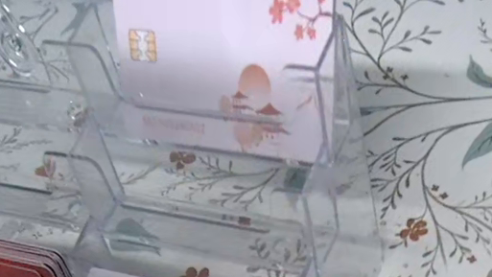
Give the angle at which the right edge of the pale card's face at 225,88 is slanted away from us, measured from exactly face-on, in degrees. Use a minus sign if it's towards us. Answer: -32
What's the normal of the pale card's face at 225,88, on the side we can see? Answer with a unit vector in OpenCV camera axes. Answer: (-0.52, 0.04, -0.86)
